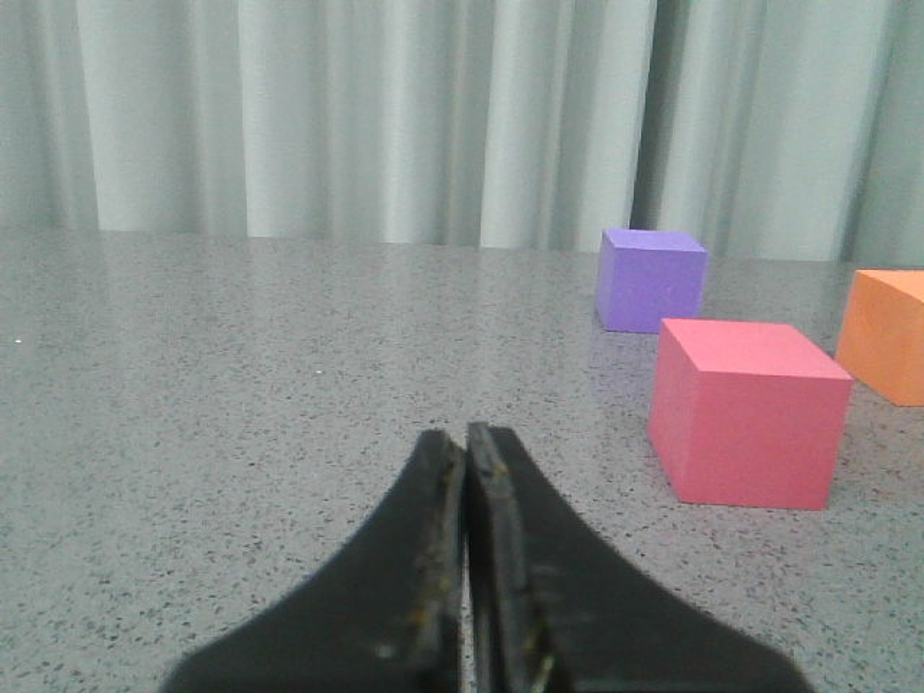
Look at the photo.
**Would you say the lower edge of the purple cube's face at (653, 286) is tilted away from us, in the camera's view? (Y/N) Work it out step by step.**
Normal (right, down, forward): (-0.03, 0.38, -0.92)
Result: Y

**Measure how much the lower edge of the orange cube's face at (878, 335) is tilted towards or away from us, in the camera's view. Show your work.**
Normal (right, down, forward): (-0.99, 0.03, -0.10)
Result: away by 3 degrees

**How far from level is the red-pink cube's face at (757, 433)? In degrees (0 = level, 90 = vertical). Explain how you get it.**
Normal (right, down, forward): (-0.05, 0.37, -0.93)
Up: (0.04, -0.93, -0.37)
Result: 90 degrees

